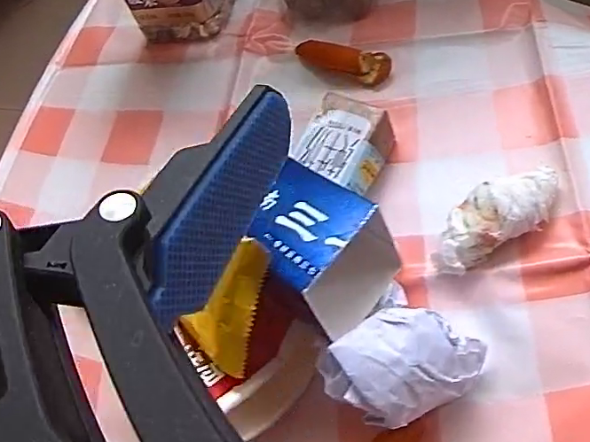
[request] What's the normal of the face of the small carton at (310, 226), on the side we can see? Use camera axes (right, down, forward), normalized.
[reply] (-0.39, -0.60, -0.70)
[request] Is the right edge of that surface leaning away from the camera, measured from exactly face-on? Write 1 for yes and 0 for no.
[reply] 0
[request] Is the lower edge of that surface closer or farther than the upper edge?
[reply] closer
